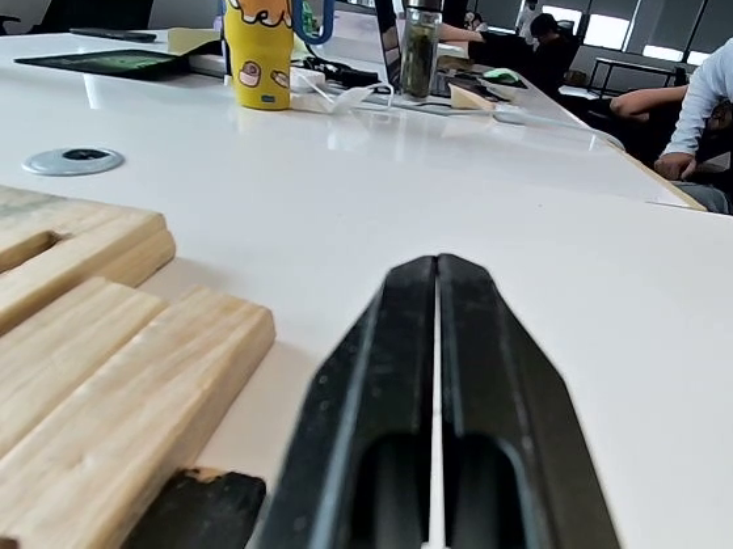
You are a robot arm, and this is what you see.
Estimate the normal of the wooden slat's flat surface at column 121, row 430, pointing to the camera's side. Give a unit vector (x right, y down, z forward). [0.09, -0.83, -0.56]
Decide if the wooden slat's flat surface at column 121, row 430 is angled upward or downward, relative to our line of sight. Up
